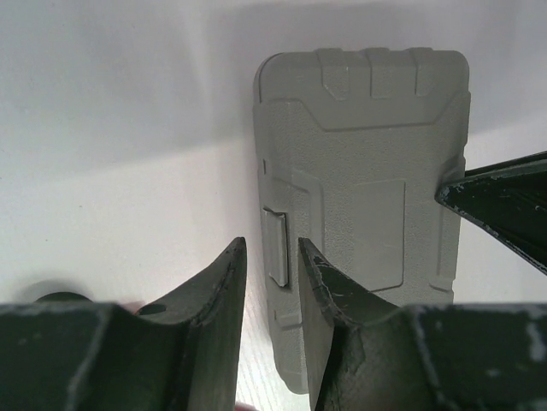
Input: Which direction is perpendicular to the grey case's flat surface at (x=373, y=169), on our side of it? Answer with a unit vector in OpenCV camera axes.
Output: (0.23, 0.23, -0.94)
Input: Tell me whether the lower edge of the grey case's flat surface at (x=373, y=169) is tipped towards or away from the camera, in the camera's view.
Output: away from the camera
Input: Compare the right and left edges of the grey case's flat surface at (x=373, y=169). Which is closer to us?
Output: the left edge
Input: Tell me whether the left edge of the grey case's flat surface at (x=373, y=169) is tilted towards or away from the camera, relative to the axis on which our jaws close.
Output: towards the camera
